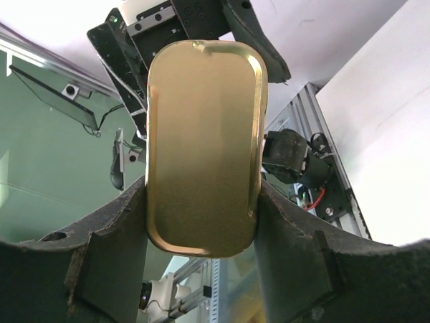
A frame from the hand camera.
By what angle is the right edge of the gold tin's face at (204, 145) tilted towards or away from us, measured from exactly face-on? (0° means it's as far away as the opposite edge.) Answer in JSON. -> {"direction": "towards", "degrees": 4}
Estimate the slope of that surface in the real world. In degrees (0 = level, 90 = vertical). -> 74 degrees
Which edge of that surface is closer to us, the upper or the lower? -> upper
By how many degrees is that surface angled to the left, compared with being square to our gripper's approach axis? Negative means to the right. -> 5
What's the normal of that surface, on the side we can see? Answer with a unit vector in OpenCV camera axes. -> (-0.02, 0.20, -0.98)
